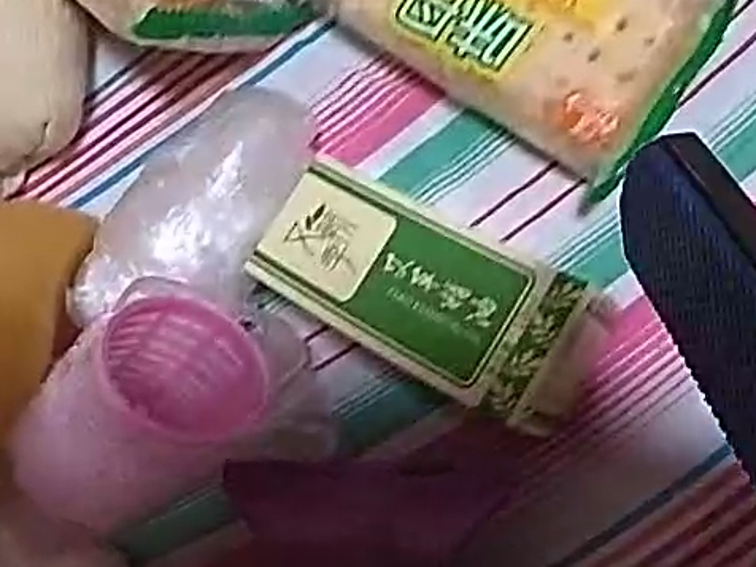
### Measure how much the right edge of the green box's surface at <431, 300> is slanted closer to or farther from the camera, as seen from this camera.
20° closer

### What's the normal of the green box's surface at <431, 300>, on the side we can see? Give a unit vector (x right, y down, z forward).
(-0.38, -0.20, -0.91)

